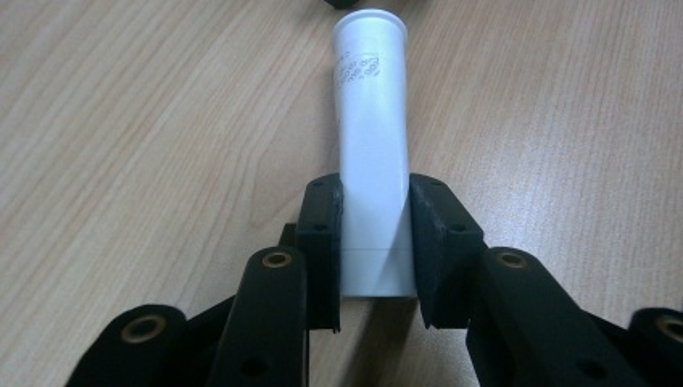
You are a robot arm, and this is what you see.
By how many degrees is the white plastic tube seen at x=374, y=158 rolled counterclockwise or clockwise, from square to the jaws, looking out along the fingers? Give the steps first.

Ends: upper x=368, y=10; lower x=379, y=296
Axis, lower to upper (right, down, forward): [-0.02, -0.98, 0.20]
Fingers: [0.00, -0.30, 0.95]
Result: counterclockwise by 1°

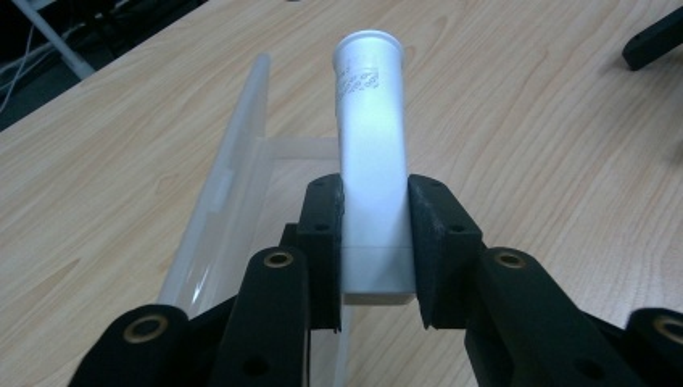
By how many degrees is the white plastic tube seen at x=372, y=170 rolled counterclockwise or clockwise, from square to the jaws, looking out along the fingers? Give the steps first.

Ends: upper x=364, y=31; lower x=379, y=304
Axis, lower to upper (right, down, forward): [-0.02, -0.94, 0.34]
Fingers: [0.00, -0.30, 0.95]
Result: counterclockwise by 1°

